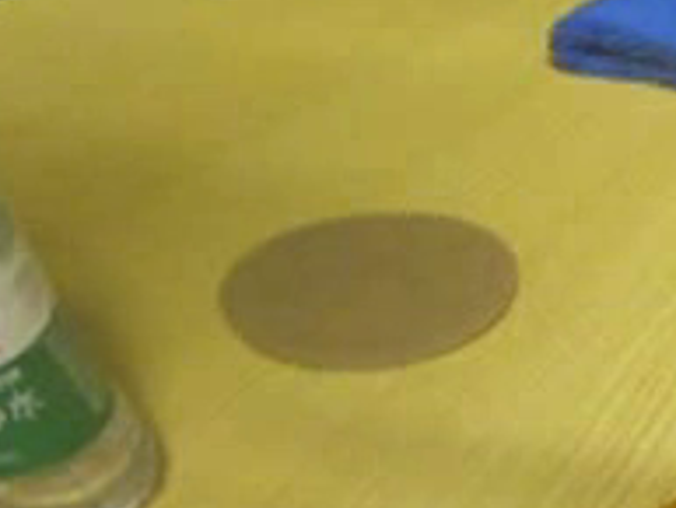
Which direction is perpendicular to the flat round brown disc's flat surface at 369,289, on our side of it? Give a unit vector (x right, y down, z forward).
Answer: x=-0.16, y=-0.81, z=-0.56
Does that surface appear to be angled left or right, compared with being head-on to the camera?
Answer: left
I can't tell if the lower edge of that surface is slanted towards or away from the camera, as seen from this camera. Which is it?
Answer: towards
